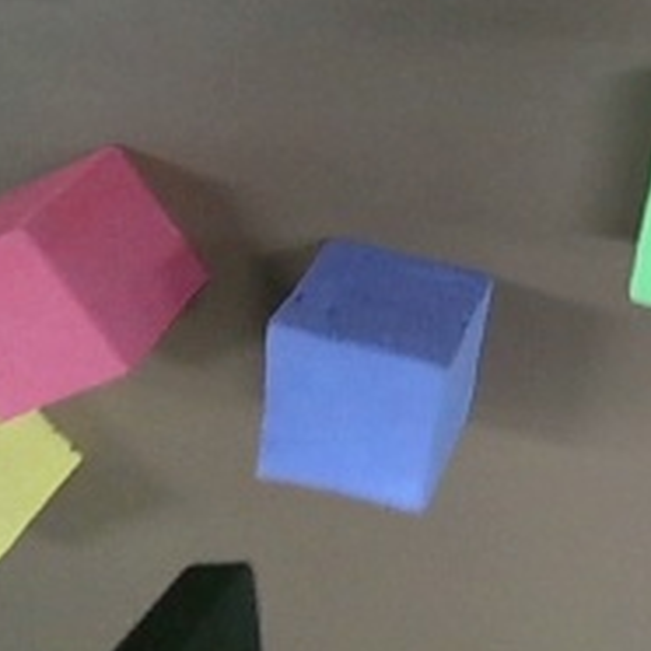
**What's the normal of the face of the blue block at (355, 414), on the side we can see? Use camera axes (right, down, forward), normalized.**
[-0.33, 0.51, -0.80]

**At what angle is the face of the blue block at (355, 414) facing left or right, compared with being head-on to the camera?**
Left by 22 deg

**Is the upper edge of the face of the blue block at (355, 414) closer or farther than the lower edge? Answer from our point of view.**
Closer

